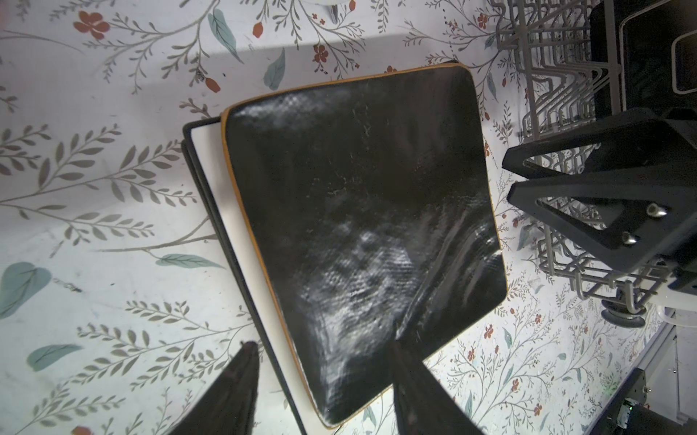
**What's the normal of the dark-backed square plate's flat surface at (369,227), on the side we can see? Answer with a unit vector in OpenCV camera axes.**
x=0.49, y=0.05, z=-0.87

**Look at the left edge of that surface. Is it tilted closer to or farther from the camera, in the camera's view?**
closer to the camera

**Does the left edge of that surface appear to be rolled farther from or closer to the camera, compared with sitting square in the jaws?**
closer to the camera

